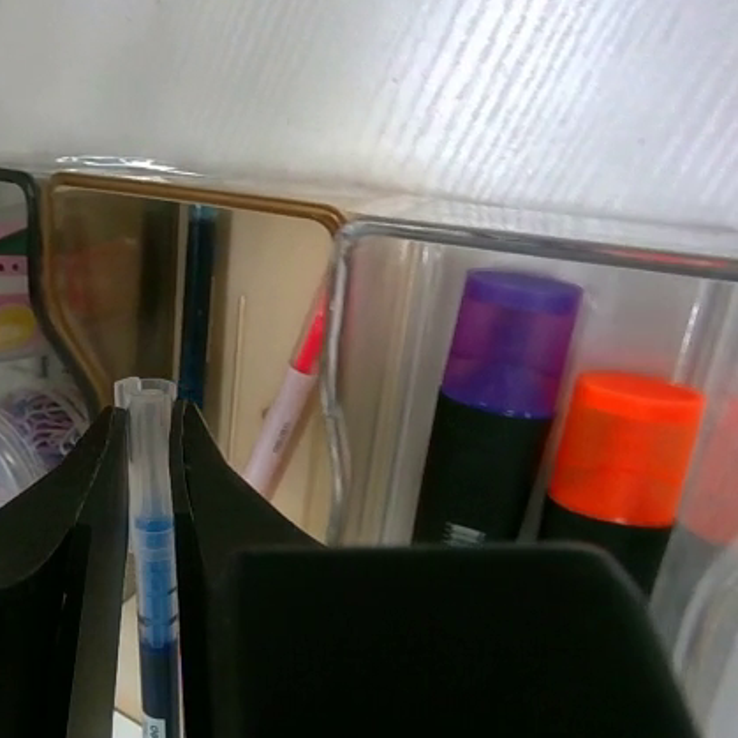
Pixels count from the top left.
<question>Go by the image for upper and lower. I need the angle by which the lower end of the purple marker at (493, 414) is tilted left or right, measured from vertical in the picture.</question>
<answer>13 degrees left</answer>
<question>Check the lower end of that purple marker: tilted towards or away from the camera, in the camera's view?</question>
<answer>away</answer>
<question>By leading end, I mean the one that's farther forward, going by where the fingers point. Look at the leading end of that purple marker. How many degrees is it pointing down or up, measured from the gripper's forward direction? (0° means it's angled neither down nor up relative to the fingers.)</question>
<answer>60 degrees up</answer>
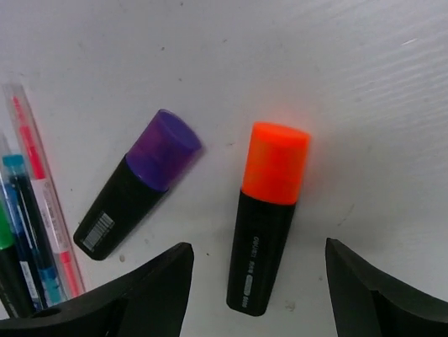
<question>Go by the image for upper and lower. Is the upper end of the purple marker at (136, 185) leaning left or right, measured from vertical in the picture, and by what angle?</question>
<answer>38 degrees right</answer>
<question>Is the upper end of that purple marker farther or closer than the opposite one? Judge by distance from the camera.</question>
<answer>closer</answer>
